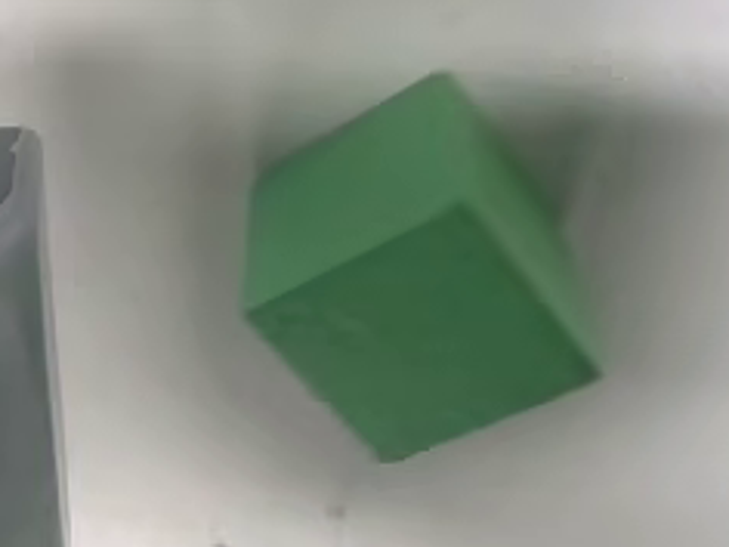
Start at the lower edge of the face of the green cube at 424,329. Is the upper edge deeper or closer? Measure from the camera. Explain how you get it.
Normal (right, down, forward): [0.03, 0.59, -0.80]
Result: Closer
